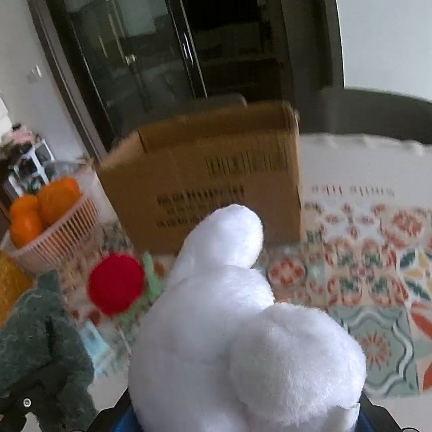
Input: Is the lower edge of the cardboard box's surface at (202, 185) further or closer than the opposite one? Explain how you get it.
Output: Normal (right, down, forward): (-0.14, 0.62, -0.78)
Result: Further.
